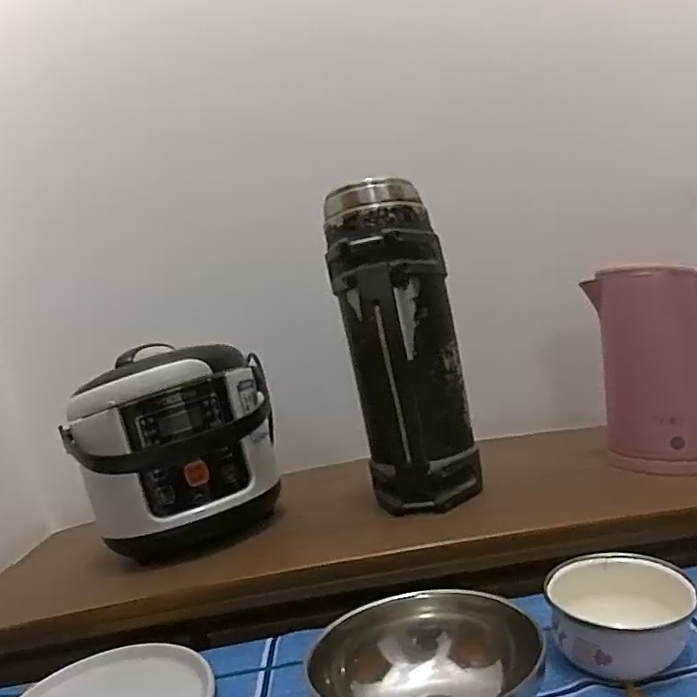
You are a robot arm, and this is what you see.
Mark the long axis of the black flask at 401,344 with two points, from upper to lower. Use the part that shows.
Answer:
362,179 and 432,513
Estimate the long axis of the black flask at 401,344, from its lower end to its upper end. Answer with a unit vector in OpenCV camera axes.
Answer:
x=-0.21, y=-0.98, z=0.02
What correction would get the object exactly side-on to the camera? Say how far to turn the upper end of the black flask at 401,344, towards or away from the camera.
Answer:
Turn it towards the camera by 1 degree.
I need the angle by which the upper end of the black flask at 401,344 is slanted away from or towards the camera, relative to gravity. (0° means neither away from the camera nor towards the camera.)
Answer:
0 degrees.
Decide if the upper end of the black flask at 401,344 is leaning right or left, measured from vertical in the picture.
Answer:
Left.
